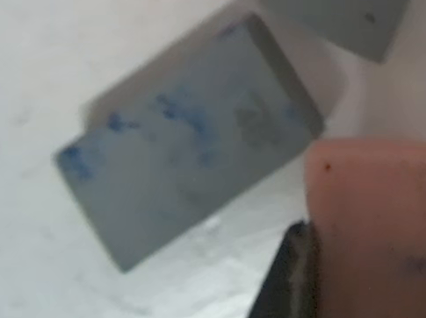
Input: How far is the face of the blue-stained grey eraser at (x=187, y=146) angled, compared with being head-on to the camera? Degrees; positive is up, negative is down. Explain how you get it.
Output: Normal (right, down, forward): x=-0.33, y=0.39, z=-0.86
Result: -23
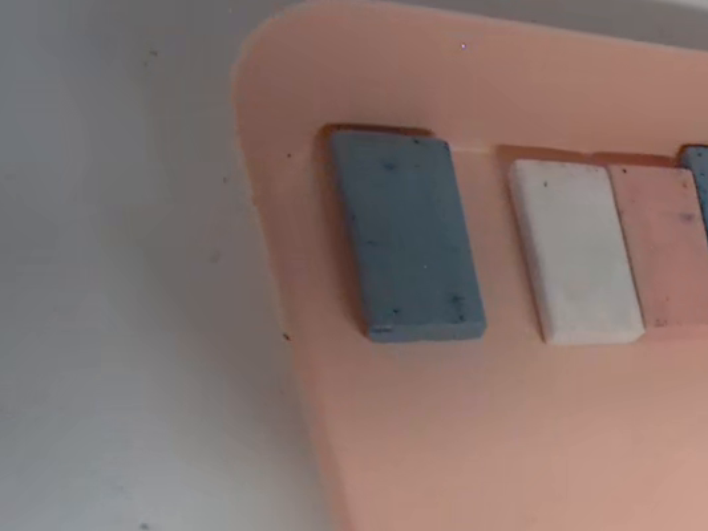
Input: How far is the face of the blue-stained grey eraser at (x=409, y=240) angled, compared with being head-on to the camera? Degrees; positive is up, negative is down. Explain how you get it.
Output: Normal (right, down, forward): x=0.09, y=-0.37, z=-0.92
Result: 23
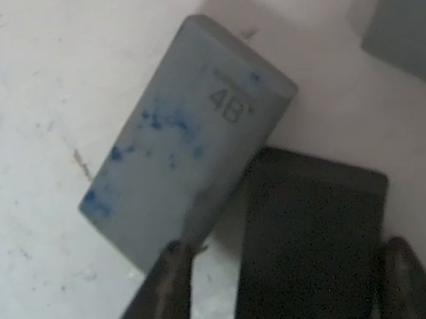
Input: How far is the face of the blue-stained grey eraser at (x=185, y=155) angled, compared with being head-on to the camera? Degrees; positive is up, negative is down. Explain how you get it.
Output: Normal (right, down, forward): x=-0.35, y=0.28, z=-0.89
Result: -17
